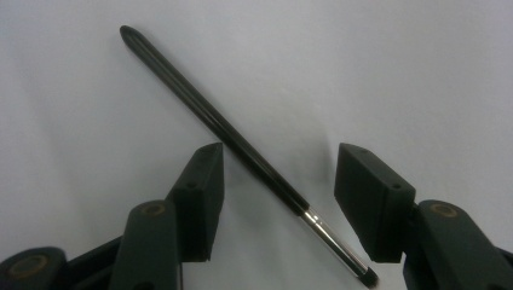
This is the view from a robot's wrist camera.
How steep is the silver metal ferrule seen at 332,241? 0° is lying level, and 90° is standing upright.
3 degrees
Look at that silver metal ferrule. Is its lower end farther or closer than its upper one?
farther
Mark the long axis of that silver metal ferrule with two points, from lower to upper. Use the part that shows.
363,274 and 305,211
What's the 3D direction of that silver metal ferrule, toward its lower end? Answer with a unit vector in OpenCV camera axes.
(0.67, 0.73, 0.11)
